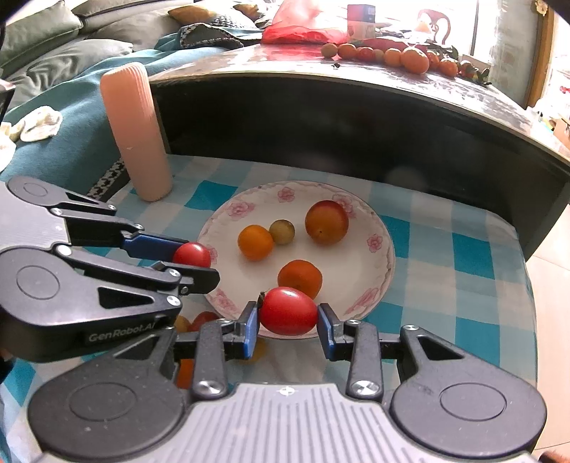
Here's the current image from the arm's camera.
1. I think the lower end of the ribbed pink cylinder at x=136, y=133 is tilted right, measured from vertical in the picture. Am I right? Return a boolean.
True
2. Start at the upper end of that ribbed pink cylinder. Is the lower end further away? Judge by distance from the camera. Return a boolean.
True
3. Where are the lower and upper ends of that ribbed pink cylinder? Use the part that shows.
x=158, y=199 and x=120, y=66
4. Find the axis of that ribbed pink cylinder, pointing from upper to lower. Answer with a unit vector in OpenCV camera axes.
(-0.01, 0.69, 0.73)
